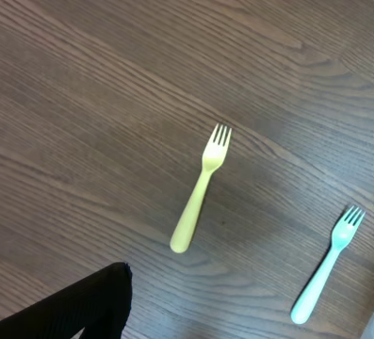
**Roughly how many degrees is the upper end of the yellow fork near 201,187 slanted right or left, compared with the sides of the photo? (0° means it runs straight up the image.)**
22° right

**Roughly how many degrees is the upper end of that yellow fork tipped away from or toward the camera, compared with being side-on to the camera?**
7° toward the camera

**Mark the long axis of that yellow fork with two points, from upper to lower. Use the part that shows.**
225,126 and 175,252

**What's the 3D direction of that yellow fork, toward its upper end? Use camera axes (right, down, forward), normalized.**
(0.36, -0.93, -0.08)

